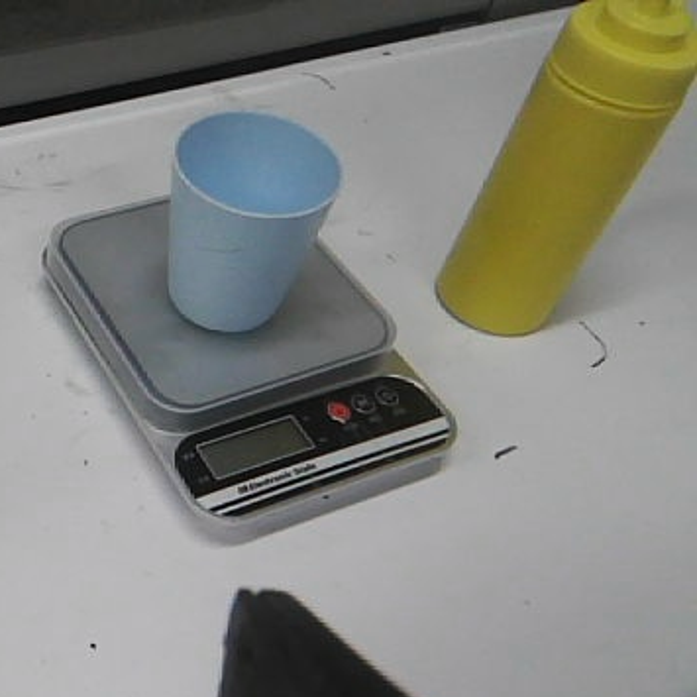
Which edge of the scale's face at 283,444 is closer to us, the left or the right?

left

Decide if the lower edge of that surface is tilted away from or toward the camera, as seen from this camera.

toward

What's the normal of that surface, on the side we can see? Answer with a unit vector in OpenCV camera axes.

(0.34, -0.61, -0.71)

